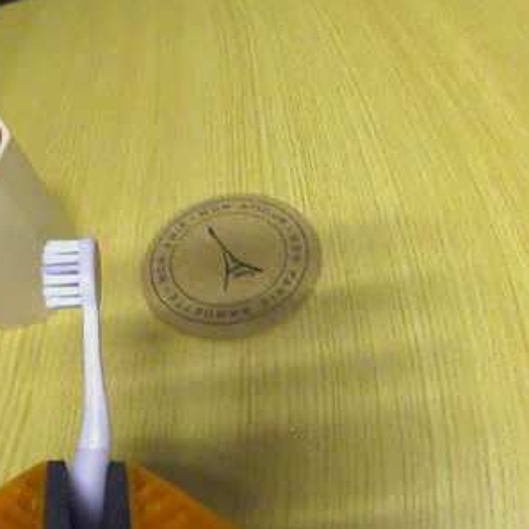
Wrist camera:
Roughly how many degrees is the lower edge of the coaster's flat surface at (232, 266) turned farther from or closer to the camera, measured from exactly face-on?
closer by 34 degrees
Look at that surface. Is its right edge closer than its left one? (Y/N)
Y
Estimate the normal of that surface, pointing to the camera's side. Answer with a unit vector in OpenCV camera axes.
(-0.16, -0.54, -0.82)
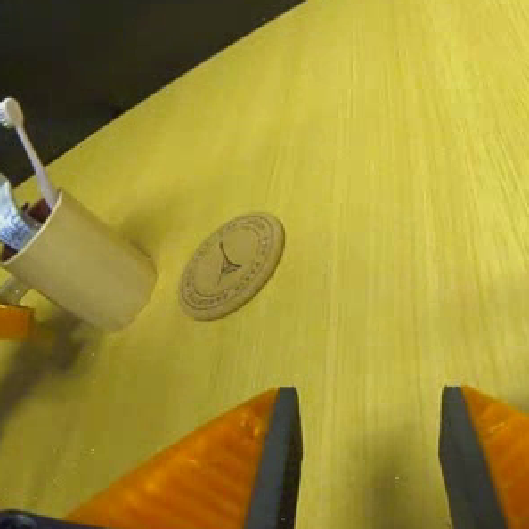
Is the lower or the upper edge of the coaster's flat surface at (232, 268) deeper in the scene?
upper
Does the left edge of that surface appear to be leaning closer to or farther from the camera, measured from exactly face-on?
farther
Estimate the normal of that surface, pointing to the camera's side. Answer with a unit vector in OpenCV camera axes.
(-0.65, -0.52, -0.56)
